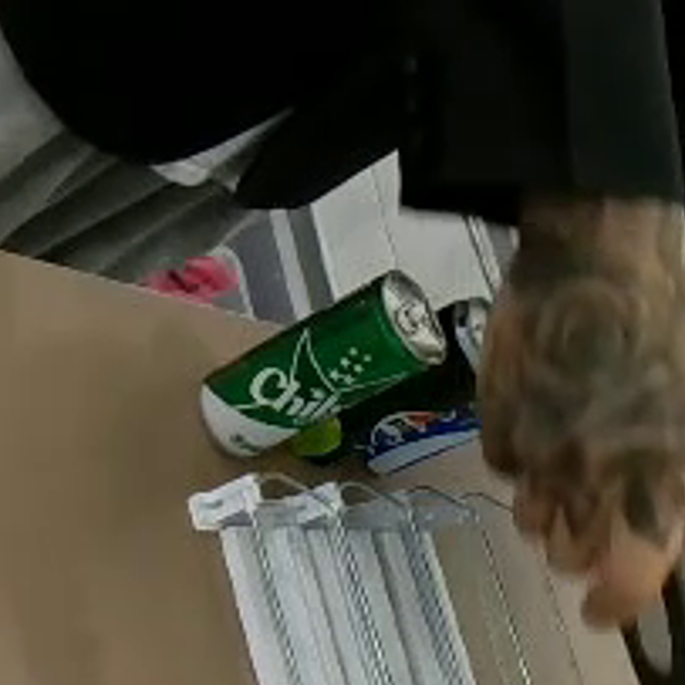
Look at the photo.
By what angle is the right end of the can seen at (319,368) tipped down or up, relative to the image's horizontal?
up by 27 degrees

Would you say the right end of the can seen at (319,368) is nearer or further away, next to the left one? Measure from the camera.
nearer

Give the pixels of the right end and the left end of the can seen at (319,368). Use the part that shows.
(432,312) and (206,425)

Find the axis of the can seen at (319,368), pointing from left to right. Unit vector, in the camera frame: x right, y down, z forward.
(0.80, -0.40, -0.46)

